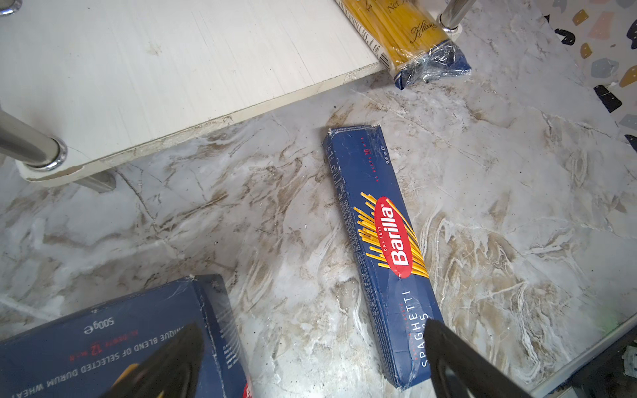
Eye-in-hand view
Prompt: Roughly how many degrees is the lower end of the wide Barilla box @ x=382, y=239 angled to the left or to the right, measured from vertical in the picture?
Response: right by 14°

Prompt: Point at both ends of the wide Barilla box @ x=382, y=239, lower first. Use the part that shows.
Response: x=419, y=388 and x=352, y=121

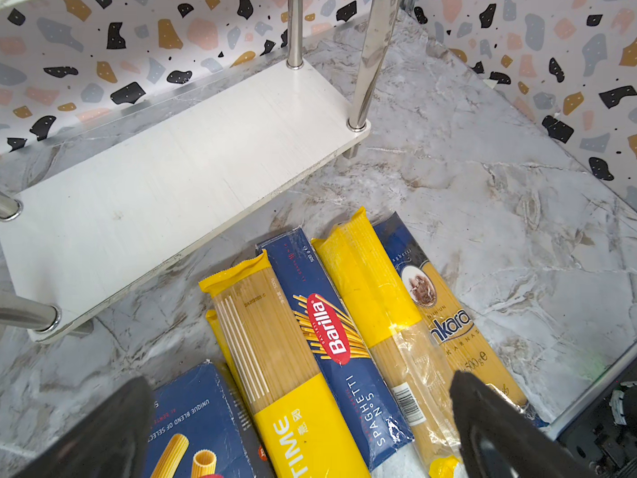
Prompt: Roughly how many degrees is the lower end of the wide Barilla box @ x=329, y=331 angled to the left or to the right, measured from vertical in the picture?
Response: right by 27°

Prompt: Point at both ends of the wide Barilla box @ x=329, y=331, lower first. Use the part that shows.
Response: x=393, y=455 and x=279, y=232

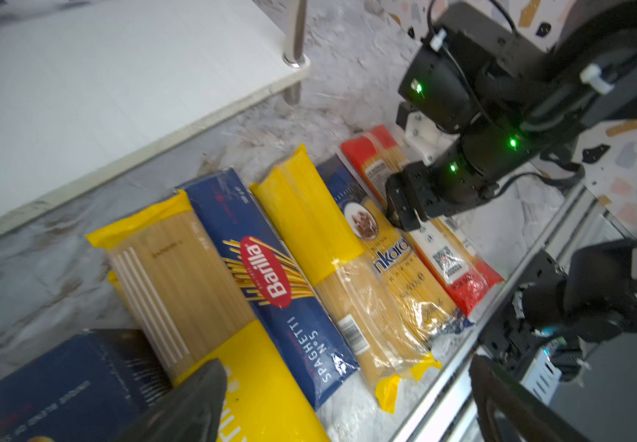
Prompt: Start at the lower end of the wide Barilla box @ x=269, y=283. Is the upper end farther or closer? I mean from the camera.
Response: farther

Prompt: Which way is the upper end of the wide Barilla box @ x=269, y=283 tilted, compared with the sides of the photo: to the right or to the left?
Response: left

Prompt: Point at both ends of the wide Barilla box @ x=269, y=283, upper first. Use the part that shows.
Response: x=204, y=174 and x=335, y=391

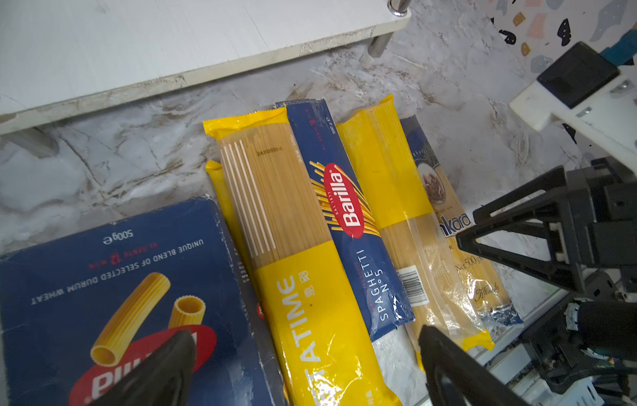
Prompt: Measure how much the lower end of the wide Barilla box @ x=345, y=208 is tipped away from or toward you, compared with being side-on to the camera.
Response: toward by 11°

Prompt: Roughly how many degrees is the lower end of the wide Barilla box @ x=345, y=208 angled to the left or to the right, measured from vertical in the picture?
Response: right by 22°

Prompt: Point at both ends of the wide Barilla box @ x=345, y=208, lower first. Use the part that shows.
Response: x=394, y=333 and x=298, y=91

